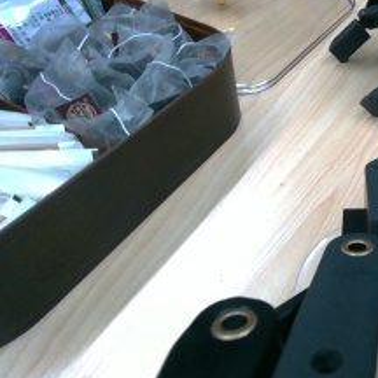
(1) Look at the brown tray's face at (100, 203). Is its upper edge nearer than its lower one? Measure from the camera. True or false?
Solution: True
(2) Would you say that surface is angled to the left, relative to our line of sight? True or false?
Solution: False
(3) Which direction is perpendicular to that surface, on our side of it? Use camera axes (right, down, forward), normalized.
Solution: x=0.75, y=0.39, z=-0.53
